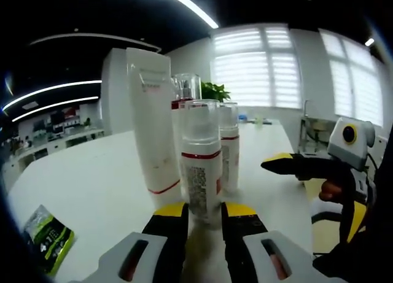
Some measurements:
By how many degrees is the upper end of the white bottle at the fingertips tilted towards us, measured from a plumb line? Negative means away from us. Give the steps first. Ends: upper (200, 99); lower (204, 223)
Axis, lower to upper (right, down, forward): [-0.04, -0.97, -0.24]
Up: [-0.06, -0.97, -0.24]
Result: 0
